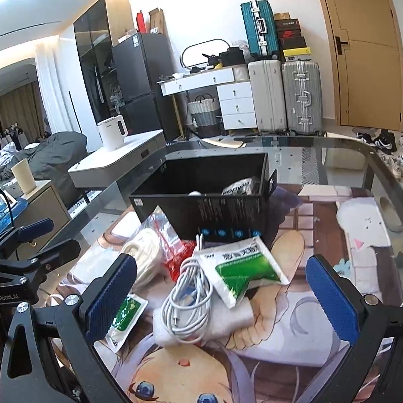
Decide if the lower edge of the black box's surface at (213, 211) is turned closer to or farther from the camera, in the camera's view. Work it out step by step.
Normal (right, down, forward): x=-0.31, y=0.56, z=-0.76
Result: farther

